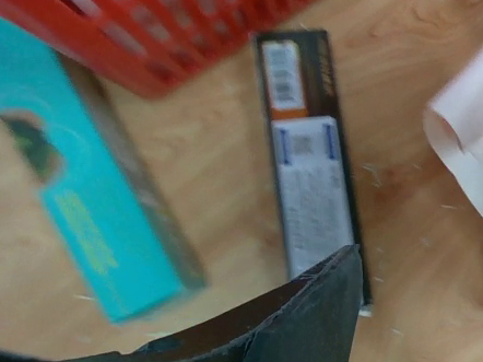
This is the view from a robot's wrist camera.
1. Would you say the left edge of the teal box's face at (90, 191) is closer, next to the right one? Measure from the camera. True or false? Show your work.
Normal (right, down, forward): x=-0.15, y=-0.20, z=-0.97
Result: False
